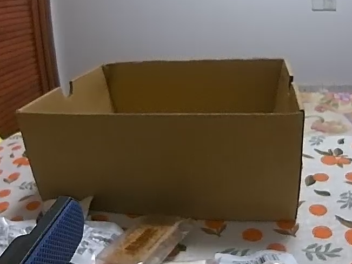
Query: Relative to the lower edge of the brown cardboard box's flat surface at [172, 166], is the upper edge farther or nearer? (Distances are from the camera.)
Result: nearer
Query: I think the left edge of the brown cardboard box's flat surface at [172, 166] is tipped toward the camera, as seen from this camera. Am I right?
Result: no
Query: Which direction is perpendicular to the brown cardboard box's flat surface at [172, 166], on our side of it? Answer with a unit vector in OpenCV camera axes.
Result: [-0.22, 0.45, -0.87]
